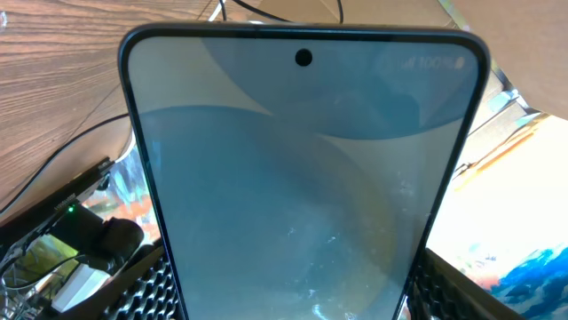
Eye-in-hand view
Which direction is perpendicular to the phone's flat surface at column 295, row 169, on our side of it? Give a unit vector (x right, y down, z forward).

(-0.02, 0.46, -0.89)

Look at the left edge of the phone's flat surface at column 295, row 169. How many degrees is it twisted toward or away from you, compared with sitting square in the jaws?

away by 1 degree

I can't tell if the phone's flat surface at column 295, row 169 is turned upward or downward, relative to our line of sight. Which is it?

down

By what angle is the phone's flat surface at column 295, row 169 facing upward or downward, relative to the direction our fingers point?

down by 1 degree

